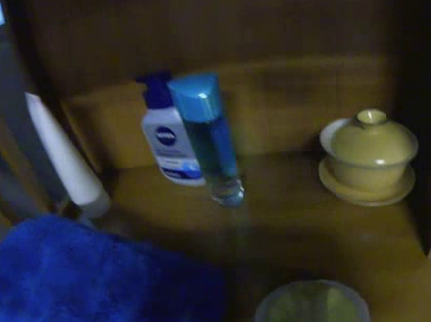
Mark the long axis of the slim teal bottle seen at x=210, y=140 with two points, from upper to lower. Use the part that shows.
x=192, y=74 and x=231, y=207
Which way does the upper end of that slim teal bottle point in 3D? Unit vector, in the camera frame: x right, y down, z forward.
x=-0.22, y=-0.78, z=-0.59
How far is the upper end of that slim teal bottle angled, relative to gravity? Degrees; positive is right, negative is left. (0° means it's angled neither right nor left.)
1
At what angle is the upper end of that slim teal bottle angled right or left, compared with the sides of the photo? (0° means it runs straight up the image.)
left by 17°
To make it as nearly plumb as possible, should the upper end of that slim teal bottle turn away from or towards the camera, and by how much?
turn it away from the camera by 3°
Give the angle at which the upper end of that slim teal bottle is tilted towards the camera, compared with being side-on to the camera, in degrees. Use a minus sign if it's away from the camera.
34
